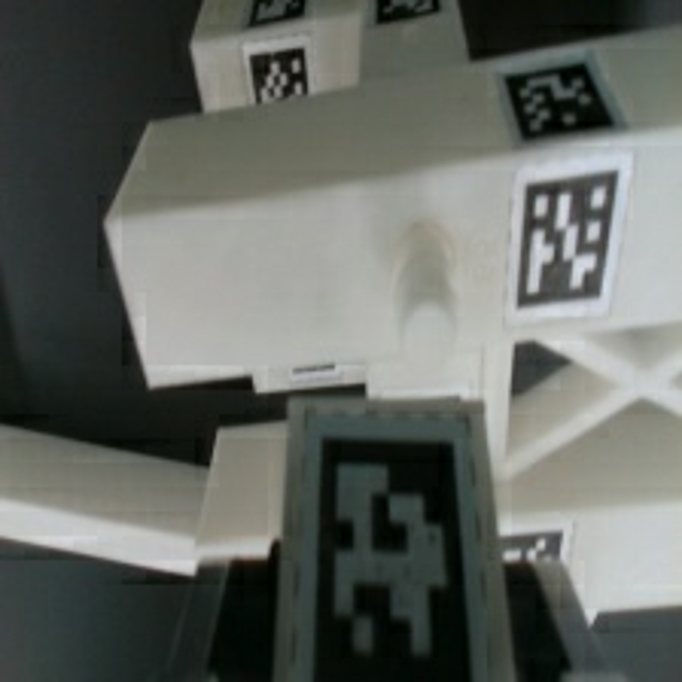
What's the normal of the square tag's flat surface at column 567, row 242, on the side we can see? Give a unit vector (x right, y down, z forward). [-0.04, 0.60, -0.80]
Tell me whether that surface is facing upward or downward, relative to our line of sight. Down
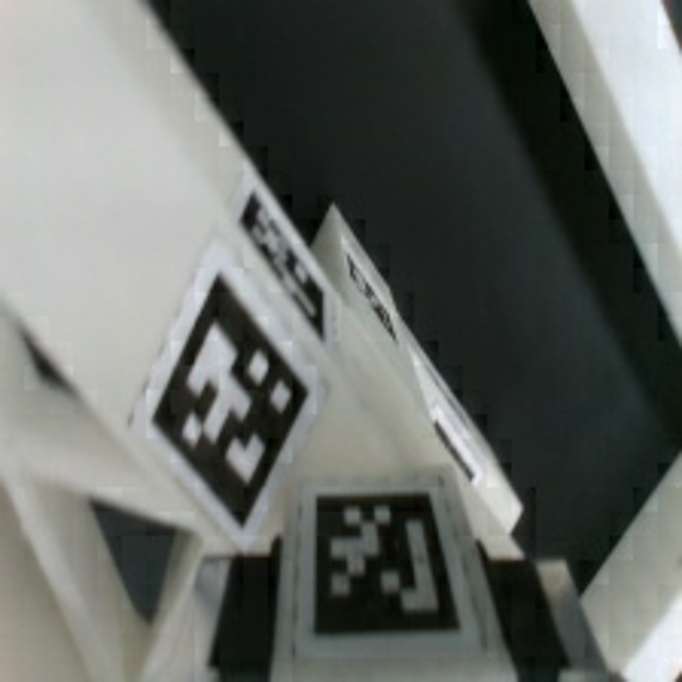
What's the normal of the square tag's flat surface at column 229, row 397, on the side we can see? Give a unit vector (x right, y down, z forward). [0.06, 0.29, -0.95]
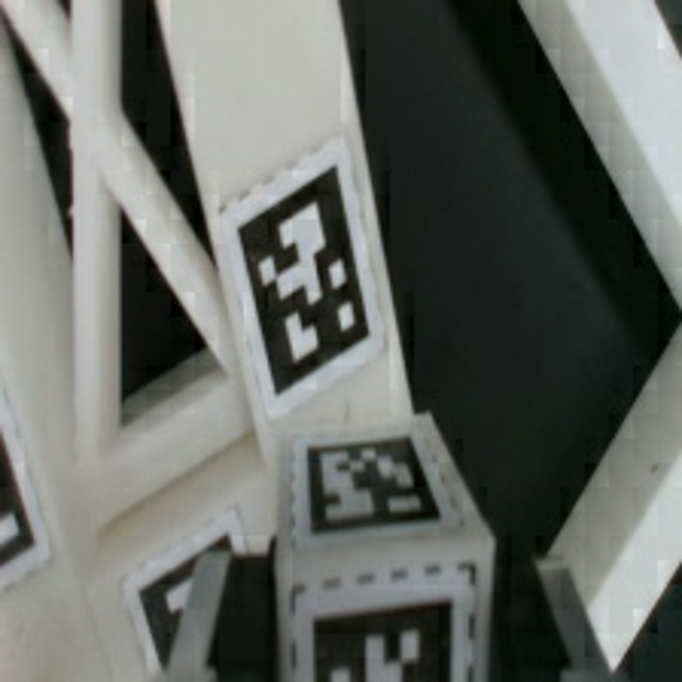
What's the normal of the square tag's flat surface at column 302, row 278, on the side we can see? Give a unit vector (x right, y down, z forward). [0.06, 0.18, -0.98]
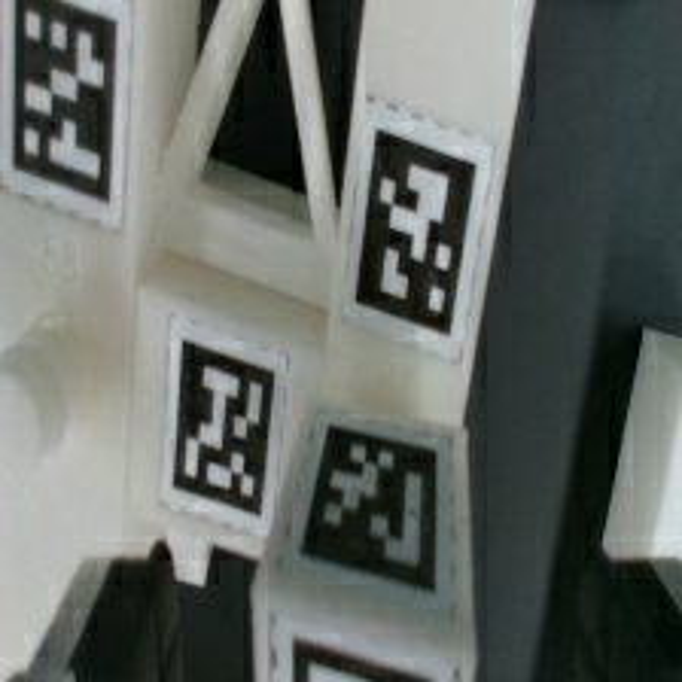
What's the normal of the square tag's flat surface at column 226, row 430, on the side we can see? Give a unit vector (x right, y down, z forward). [-0.05, 0.31, -0.95]
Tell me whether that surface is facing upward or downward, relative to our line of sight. Down
